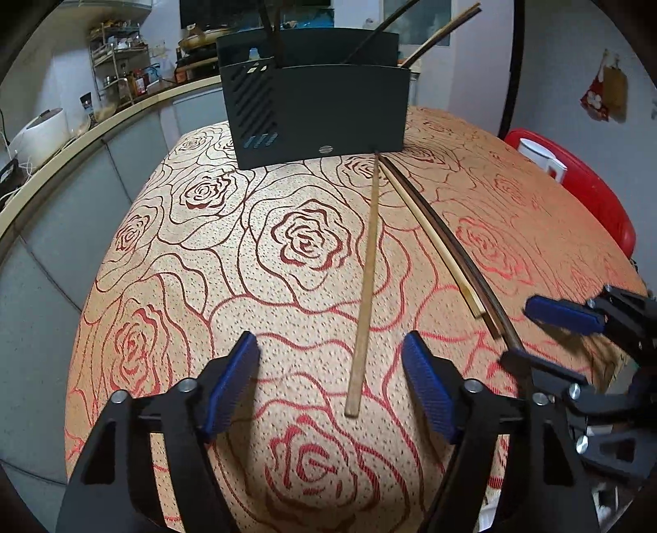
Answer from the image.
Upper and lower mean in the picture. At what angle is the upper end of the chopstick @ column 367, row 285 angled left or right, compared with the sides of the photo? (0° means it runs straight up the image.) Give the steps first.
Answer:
Ends: upper column 376, row 153; lower column 351, row 417
Result: right by 6 degrees
